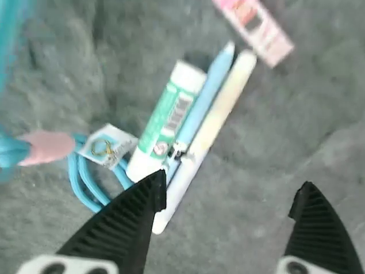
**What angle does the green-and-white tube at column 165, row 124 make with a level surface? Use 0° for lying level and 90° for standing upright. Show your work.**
Ends: upper column 194, row 65; lower column 136, row 183
Axis, lower to upper (right, down, forward): x=0.45, y=-0.87, z=-0.21
Up: x=-0.06, y=0.34, z=-0.94
Result: 7°

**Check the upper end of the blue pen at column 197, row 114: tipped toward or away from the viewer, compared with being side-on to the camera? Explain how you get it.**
Ends: upper column 233, row 42; lower column 162, row 181
Axis, lower to upper (right, down, forward): x=0.44, y=-0.86, z=-0.26
Result: toward

